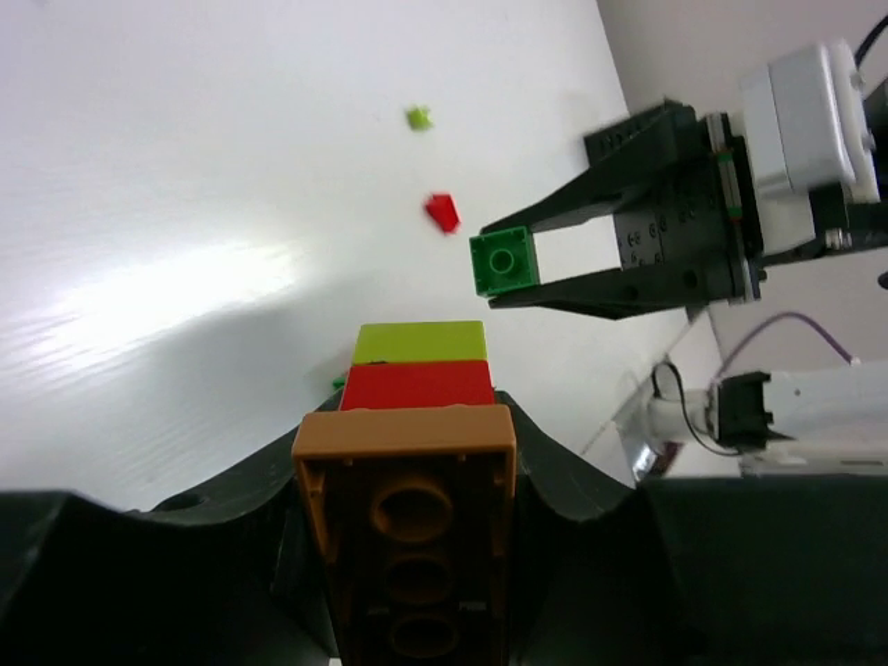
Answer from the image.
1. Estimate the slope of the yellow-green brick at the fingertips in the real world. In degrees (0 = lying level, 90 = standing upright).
48 degrees
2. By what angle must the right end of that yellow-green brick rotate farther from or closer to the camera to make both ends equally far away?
turn it 5 degrees farther from the camera
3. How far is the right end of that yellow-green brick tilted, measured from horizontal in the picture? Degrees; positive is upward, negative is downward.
2
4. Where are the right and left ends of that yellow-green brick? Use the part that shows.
485,340 and 352,345
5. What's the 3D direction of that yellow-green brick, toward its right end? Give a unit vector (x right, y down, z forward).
(1.00, -0.04, -0.04)
